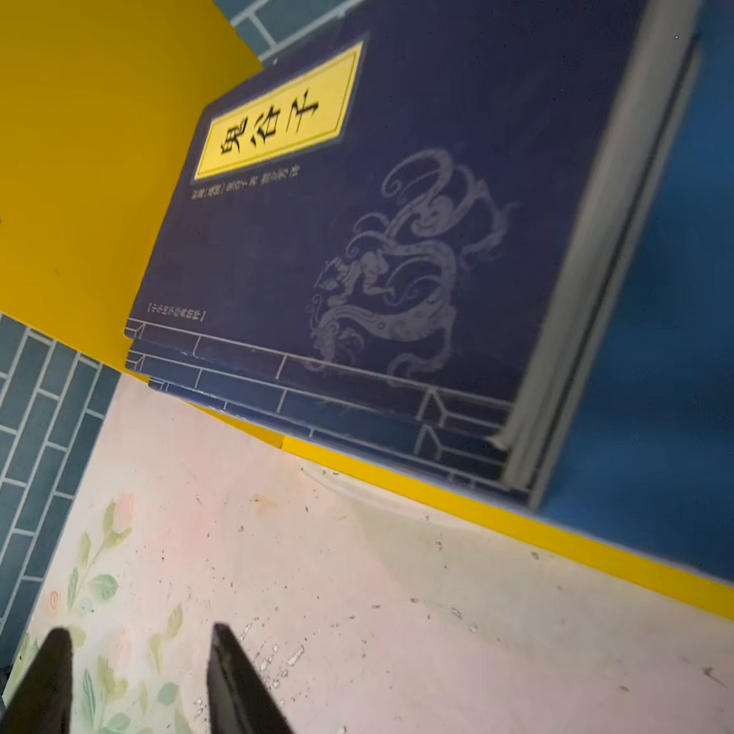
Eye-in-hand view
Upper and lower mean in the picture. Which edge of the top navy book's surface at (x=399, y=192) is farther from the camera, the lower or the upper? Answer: the upper edge
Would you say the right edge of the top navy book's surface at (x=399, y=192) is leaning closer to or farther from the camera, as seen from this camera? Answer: closer to the camera
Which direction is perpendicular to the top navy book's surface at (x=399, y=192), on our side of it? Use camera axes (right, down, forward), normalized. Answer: [-0.47, -0.23, -0.85]
